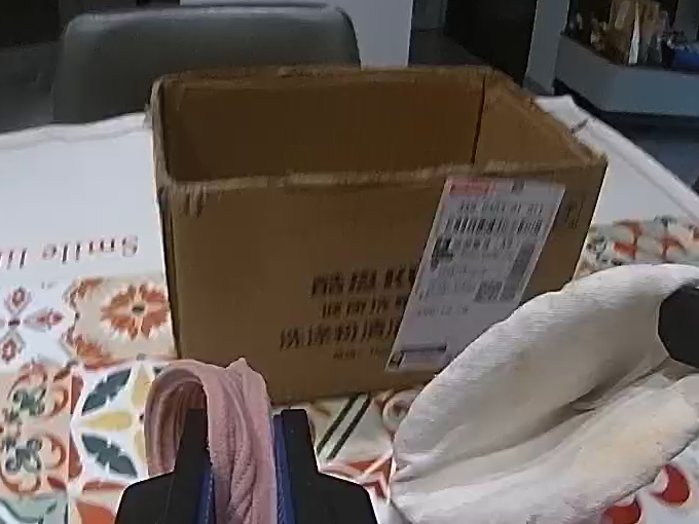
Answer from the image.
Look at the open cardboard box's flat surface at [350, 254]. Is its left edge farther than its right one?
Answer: no
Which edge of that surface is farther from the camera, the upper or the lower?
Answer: lower
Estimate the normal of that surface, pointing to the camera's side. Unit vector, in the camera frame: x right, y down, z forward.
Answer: (0.27, 0.59, -0.76)
